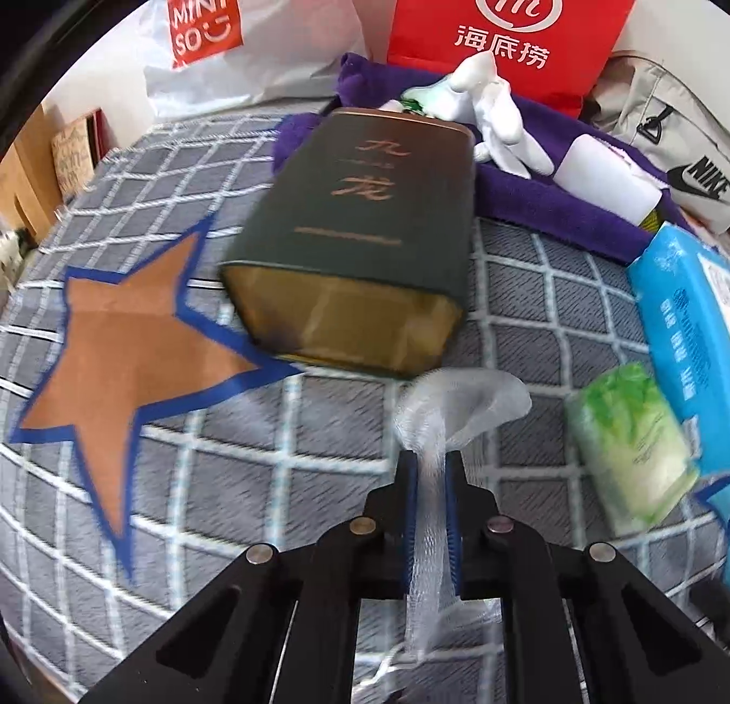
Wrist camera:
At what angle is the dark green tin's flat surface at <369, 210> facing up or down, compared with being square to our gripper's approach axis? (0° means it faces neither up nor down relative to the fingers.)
up by 38 degrees
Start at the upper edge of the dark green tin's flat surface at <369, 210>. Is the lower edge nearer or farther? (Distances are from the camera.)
nearer
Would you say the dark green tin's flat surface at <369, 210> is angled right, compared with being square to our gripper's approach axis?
yes
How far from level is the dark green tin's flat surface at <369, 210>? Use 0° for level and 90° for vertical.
1 degree
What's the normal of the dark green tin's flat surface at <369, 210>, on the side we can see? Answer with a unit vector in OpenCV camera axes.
[0.02, -0.44, -0.90]
